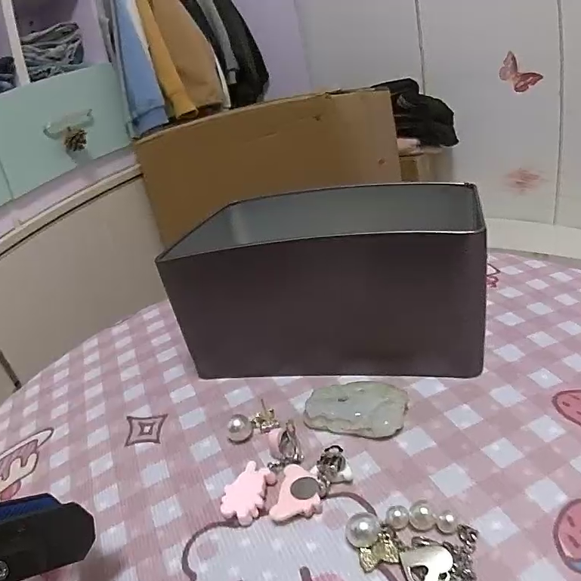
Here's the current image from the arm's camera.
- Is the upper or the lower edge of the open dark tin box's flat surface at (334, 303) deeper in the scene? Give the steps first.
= Normal (right, down, forward): (-0.27, 0.45, -0.85)
Result: Lower
